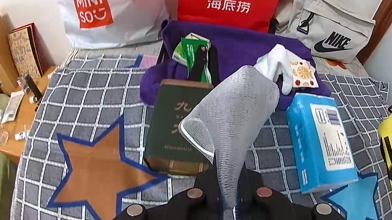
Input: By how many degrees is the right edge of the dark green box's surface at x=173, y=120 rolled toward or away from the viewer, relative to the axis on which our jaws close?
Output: away from the viewer by 9°
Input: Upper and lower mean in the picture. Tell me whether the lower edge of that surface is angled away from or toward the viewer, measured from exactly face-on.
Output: toward the viewer
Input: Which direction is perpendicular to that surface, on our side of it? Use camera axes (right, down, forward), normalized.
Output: x=0.04, y=-0.57, z=-0.82
